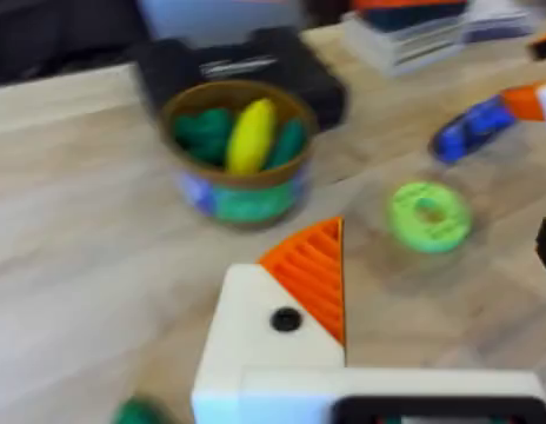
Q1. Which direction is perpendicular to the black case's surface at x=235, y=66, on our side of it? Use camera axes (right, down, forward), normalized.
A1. x=0.03, y=-0.65, z=-0.76

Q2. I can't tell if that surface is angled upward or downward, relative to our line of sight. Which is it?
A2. upward

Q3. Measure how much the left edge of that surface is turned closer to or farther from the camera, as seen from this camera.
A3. 0°

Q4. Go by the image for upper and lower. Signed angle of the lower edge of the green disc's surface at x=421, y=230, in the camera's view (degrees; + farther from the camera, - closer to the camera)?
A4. -37

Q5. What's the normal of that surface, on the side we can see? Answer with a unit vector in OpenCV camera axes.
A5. x=0.01, y=-0.61, z=-0.79

